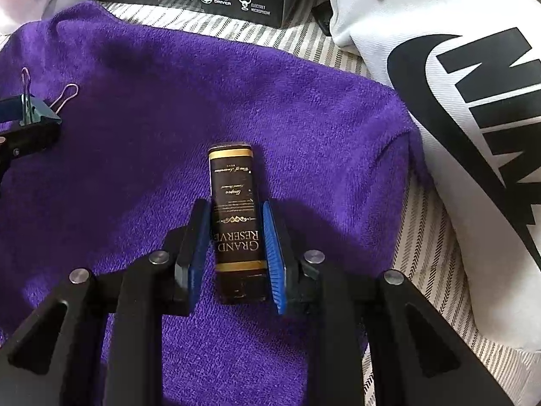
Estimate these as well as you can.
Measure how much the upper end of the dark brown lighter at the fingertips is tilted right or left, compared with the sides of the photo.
left by 5 degrees
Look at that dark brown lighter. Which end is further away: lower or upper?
upper
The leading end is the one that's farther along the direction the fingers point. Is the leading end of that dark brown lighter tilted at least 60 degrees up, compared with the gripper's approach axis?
no
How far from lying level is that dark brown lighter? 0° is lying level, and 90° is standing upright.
1 degree
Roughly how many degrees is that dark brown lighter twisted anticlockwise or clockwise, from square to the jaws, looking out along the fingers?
anticlockwise by 7 degrees
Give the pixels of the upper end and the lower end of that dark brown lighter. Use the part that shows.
[230, 143] and [244, 303]
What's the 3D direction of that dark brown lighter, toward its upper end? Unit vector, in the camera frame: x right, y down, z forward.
[-0.13, -0.96, 0.24]
